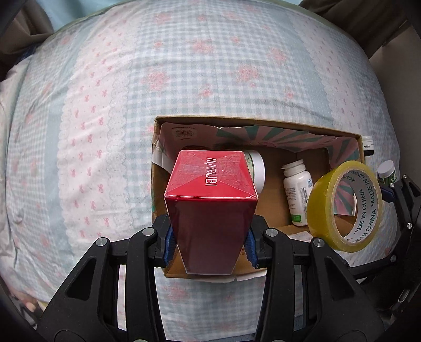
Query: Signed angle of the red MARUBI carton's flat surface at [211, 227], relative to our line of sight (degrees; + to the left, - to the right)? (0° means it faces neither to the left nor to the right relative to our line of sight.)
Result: -1
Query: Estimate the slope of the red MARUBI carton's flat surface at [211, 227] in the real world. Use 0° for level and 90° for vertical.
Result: 35 degrees
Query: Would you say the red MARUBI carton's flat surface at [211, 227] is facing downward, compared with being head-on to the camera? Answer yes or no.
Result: yes
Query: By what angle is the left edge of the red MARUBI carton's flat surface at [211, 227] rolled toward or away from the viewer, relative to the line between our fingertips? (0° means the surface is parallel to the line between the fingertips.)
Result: 0 degrees
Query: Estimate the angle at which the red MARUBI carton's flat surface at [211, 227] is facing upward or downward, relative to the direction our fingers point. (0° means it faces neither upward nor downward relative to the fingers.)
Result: down by 14 degrees
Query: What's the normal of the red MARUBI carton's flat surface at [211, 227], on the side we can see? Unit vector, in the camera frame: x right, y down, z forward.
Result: (0.01, 0.55, -0.84)
